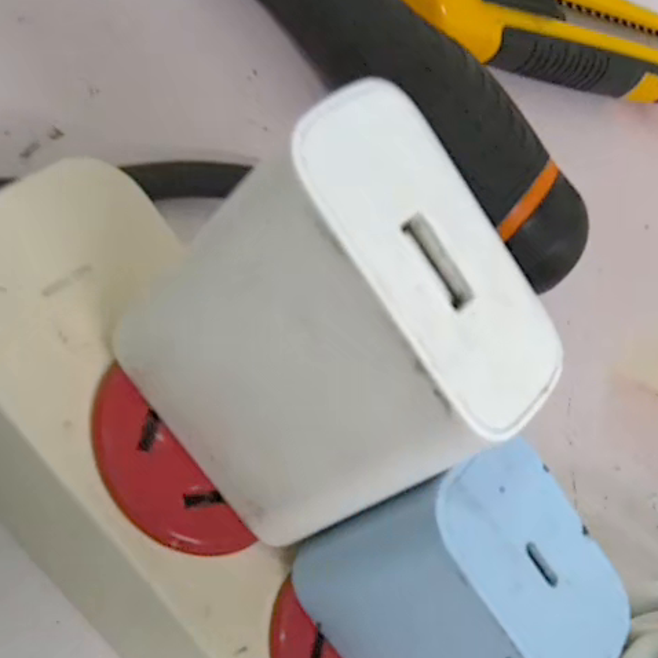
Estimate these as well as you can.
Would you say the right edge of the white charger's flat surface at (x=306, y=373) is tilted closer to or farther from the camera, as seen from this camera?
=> Closer.
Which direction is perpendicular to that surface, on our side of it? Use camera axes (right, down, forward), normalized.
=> [-0.59, 0.46, -0.66]
